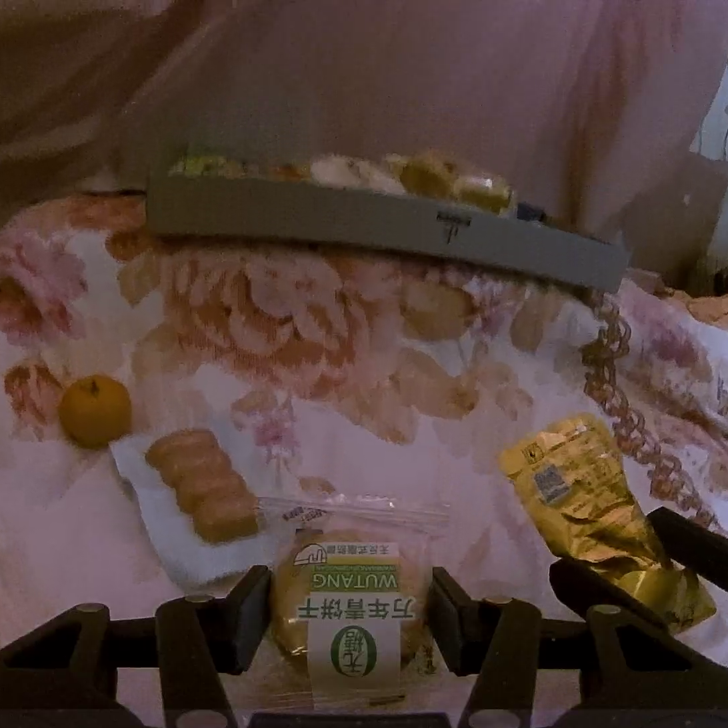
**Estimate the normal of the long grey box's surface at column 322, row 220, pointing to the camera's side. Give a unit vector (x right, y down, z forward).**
[0.21, 0.58, -0.79]

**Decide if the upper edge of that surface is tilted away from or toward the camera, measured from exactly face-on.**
toward

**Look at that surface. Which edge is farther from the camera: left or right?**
right

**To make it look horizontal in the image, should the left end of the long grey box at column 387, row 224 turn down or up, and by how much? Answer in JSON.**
{"turn": "down", "degrees": 8}

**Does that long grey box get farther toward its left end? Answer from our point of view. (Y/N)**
N

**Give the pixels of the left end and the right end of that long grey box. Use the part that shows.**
column 145, row 208 and column 625, row 278

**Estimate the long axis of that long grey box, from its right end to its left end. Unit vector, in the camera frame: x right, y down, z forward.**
[-0.95, -0.05, -0.30]

